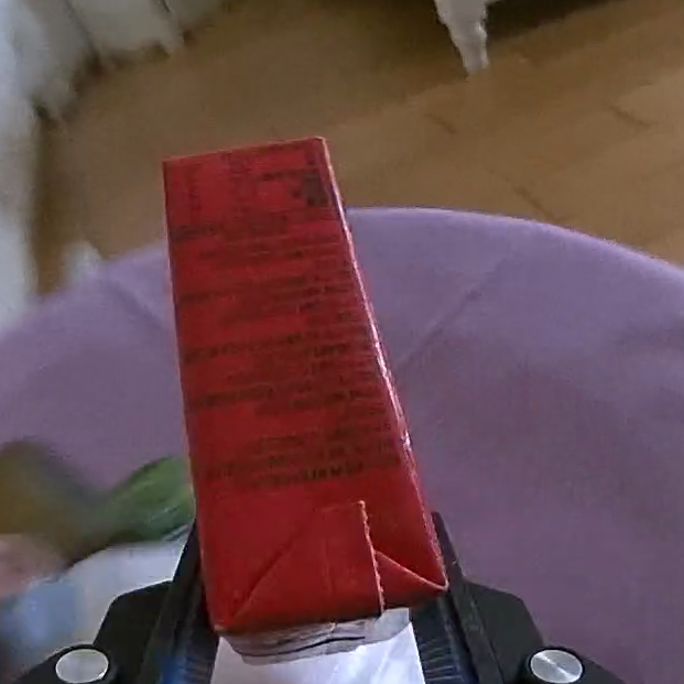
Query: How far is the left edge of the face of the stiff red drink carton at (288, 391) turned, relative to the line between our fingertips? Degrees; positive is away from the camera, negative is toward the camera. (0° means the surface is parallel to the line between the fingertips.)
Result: 2
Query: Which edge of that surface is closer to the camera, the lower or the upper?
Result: Lower.
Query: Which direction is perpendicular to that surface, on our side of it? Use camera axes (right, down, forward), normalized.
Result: x=0.02, y=-0.48, z=-0.88
